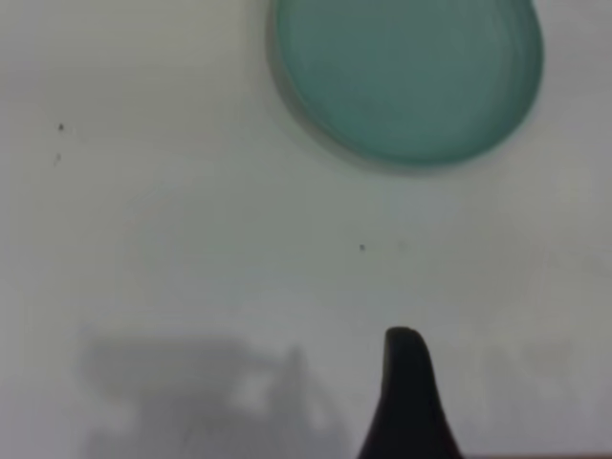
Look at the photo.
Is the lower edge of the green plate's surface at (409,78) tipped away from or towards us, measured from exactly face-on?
towards us
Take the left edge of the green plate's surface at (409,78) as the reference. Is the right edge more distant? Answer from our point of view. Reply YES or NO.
YES
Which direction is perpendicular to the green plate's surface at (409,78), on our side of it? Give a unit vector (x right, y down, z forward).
x=0.17, y=-0.18, z=-0.97
